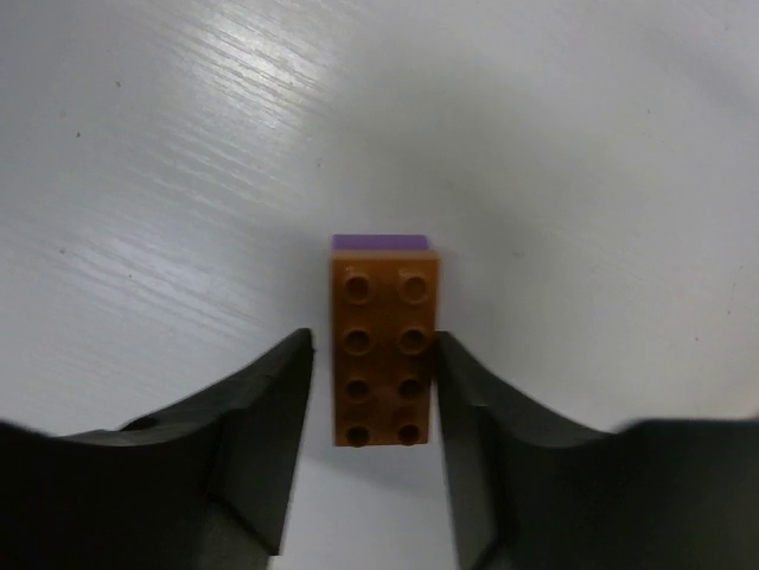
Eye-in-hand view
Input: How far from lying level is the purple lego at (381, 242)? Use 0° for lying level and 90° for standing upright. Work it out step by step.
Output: Ends: right (429, 242); left (332, 242)
Axis, left to right (right, down, forward): x=0.98, y=-0.02, z=0.18
Up: x=0.06, y=0.33, z=-0.94
Result: 7 degrees.
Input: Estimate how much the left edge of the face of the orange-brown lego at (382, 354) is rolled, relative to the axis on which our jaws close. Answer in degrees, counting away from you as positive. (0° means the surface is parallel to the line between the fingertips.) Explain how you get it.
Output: Normal (right, down, forward): x=0.05, y=0.32, z=-0.95
Line between the fingertips: x=1.00, y=0.00, z=-0.03
Result: -5
